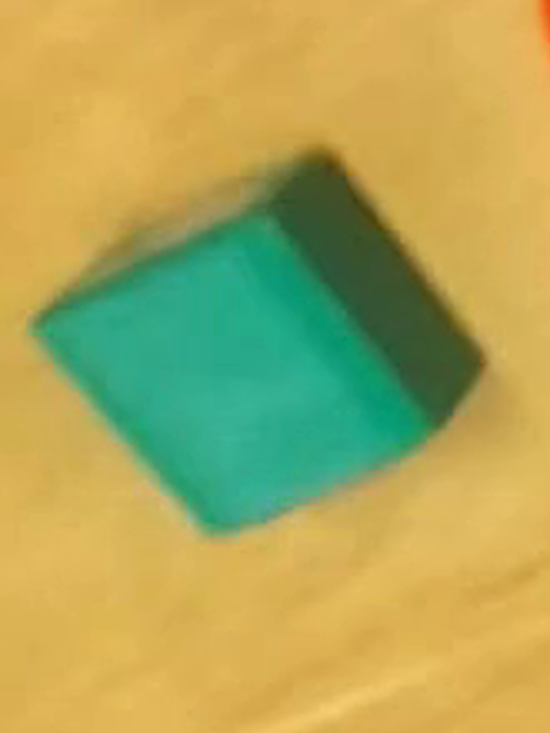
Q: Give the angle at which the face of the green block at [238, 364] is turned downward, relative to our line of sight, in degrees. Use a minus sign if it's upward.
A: 23
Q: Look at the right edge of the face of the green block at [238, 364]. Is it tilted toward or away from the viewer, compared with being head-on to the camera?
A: toward
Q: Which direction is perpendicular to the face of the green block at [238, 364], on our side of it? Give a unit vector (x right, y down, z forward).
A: (-0.31, 0.37, -0.88)
